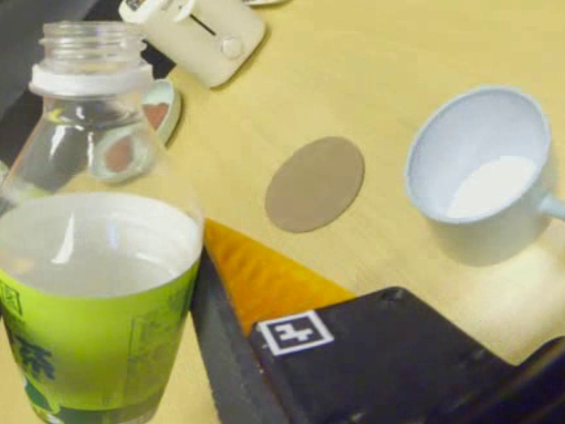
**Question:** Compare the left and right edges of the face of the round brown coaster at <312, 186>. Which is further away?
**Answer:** Left.

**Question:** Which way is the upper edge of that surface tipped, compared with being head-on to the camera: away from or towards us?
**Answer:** Away.

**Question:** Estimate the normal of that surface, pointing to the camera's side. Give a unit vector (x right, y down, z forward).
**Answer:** x=-0.58, y=-0.48, z=-0.65

